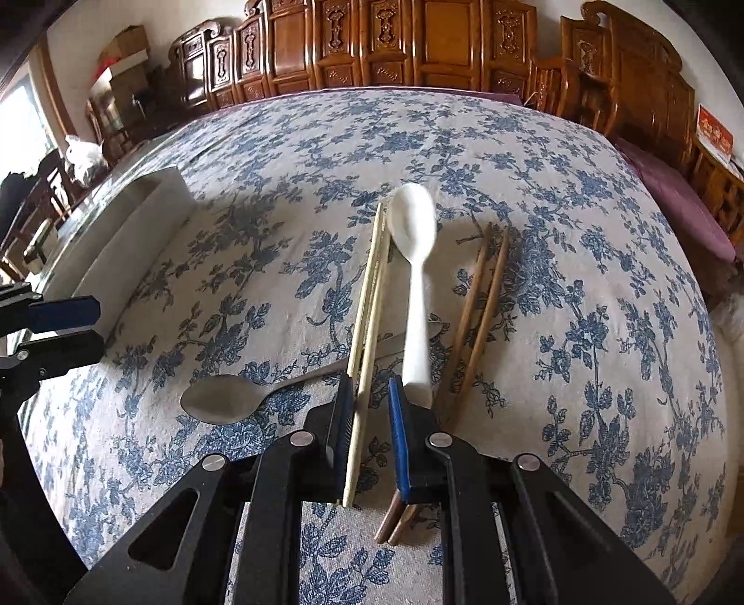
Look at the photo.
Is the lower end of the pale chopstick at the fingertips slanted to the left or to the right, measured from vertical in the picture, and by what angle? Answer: 8° to the left.
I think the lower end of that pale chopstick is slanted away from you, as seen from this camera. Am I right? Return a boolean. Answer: False
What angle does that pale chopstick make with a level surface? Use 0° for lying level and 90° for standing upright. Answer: 0°.
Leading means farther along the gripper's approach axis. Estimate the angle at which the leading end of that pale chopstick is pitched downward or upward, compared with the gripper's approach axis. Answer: 43° upward.
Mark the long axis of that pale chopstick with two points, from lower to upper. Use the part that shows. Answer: (349, 507) and (387, 213)
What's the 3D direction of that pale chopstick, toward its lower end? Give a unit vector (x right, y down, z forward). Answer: (-0.11, 0.82, -0.56)
